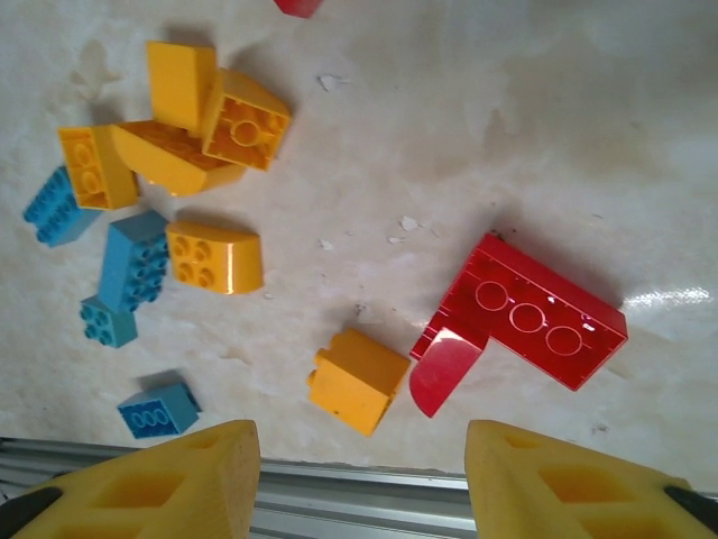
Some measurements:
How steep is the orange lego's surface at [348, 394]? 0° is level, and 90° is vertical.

1 degree

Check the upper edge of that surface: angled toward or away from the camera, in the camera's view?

Toward

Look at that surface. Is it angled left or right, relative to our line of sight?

Left

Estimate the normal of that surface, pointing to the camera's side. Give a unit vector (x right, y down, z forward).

[-0.43, 0.33, -0.84]

